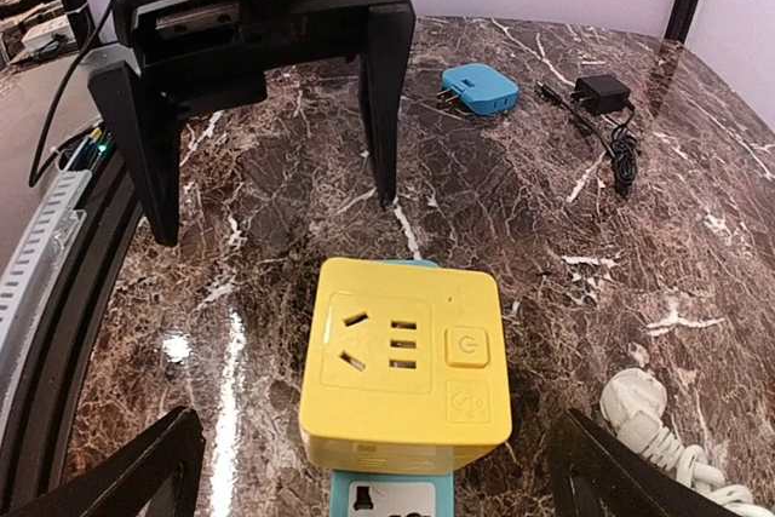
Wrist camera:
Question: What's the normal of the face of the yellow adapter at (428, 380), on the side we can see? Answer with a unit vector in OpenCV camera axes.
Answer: x=0.04, y=-0.61, z=-0.79

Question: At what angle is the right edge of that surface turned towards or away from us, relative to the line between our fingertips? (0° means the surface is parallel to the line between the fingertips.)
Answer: 2 degrees away

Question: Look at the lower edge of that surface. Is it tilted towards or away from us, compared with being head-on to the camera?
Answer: Towards

